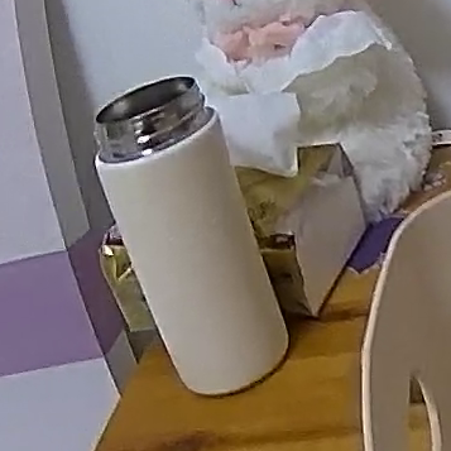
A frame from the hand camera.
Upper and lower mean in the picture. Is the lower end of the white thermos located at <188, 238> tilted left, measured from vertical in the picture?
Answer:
no
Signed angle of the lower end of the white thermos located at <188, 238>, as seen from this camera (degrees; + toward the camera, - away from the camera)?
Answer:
-24
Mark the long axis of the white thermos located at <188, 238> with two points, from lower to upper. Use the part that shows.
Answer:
<244, 389> and <141, 85>
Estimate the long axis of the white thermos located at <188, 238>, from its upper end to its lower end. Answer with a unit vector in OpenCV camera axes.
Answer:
[0.30, 0.87, 0.40]
